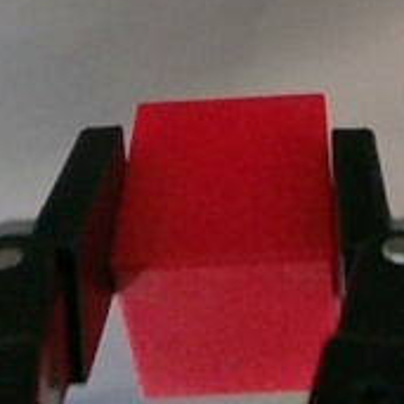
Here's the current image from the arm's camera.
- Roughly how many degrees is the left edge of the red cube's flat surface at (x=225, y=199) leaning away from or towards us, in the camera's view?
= 6 degrees away from us
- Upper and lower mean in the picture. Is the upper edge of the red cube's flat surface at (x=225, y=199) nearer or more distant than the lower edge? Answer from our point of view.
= more distant
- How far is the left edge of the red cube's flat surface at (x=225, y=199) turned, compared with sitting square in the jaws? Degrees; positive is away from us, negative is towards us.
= 2
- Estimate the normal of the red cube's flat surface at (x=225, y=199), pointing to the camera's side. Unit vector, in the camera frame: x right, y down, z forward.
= [-0.09, -0.66, -0.75]
